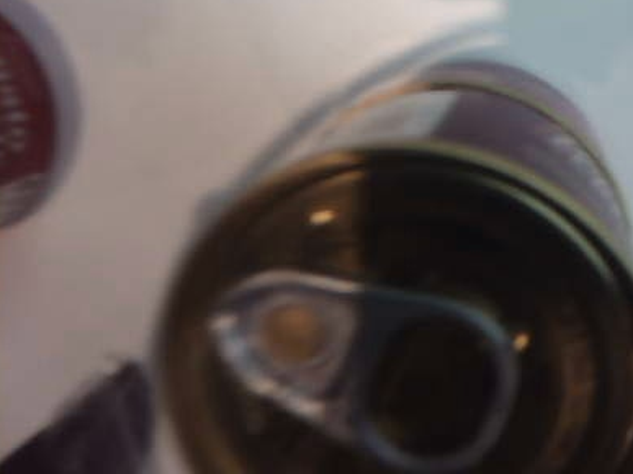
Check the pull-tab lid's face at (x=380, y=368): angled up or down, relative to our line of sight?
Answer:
Down
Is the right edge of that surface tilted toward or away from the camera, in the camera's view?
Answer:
Toward the camera
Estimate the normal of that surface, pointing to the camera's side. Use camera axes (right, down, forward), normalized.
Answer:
(-0.29, 0.38, -0.88)
